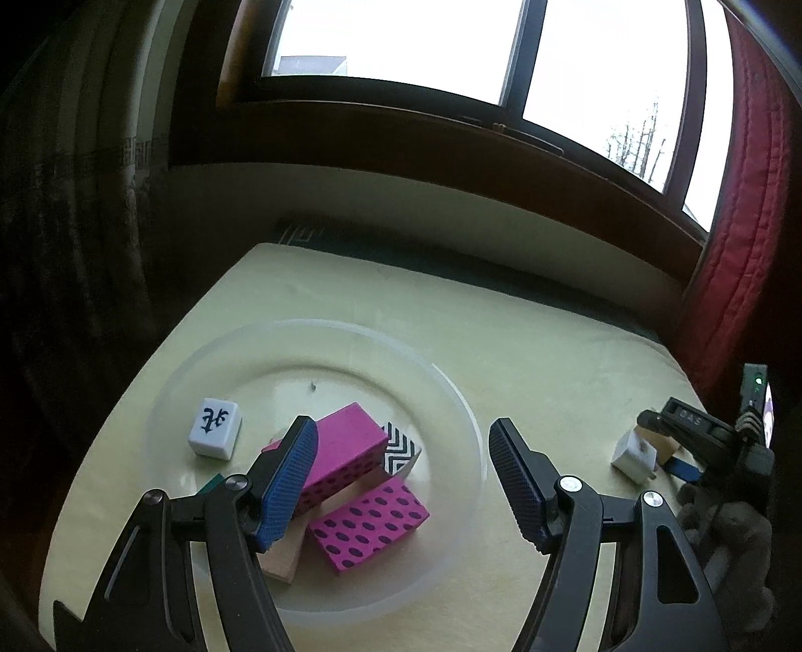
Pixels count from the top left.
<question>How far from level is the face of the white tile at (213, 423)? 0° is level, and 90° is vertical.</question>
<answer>2 degrees</answer>
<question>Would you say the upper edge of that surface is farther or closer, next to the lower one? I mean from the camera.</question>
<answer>farther</answer>
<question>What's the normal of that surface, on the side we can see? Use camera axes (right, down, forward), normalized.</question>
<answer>[0.23, -0.78, -0.58]</answer>
